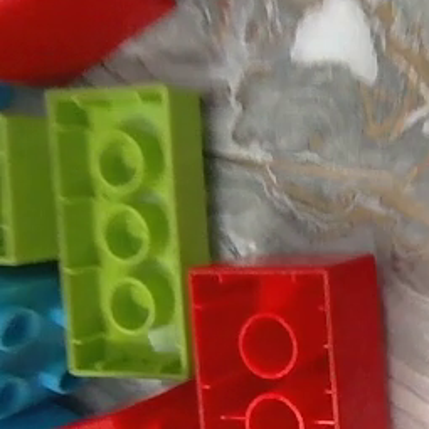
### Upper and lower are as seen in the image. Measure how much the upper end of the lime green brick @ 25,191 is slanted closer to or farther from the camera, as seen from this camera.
closer to the camera by 1°

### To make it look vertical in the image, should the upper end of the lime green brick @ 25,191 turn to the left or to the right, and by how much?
turn it to the right by 3°

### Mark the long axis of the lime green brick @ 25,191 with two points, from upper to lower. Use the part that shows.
22,117 and 29,264

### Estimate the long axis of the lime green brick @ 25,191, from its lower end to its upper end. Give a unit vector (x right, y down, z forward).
[-0.03, -1.00, -0.05]

